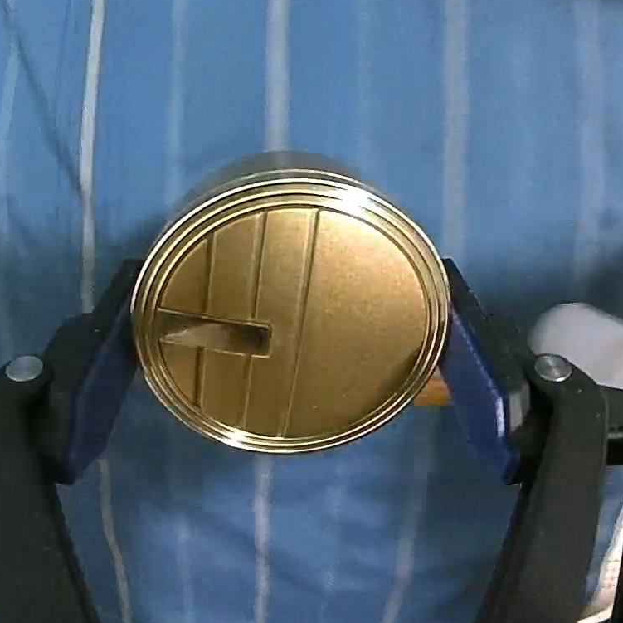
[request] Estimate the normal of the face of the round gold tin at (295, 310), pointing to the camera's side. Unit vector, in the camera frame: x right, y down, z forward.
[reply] [0.08, 0.40, -0.91]
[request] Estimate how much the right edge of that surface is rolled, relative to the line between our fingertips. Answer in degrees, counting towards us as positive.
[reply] -1
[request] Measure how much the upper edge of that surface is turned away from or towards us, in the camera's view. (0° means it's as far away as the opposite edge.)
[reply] Towards by 23°.
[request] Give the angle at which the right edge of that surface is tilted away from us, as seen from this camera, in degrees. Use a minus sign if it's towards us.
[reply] 3
